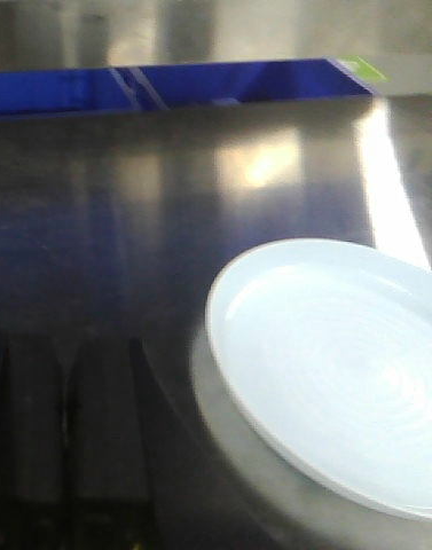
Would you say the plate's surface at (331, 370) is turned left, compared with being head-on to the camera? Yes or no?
no

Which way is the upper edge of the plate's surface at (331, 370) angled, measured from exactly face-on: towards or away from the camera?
away from the camera

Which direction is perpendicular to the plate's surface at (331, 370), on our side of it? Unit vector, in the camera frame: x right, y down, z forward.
[0.24, -0.71, -0.66]

